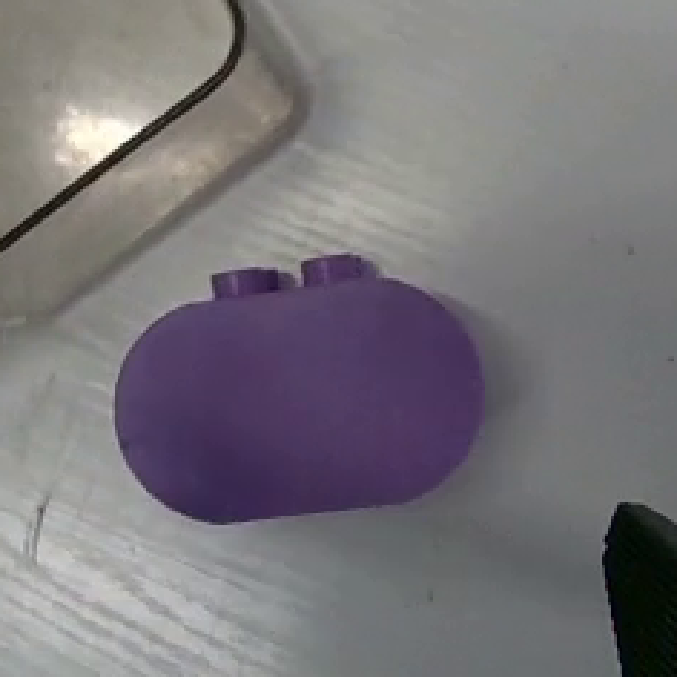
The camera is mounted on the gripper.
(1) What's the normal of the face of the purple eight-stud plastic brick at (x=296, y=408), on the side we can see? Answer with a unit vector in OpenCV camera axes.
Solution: (-0.12, 0.01, -0.99)
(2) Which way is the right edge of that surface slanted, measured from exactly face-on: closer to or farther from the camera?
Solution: closer
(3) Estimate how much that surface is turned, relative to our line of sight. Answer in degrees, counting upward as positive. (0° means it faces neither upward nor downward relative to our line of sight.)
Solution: -4
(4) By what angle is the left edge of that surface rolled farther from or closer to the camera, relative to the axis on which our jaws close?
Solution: farther by 7°
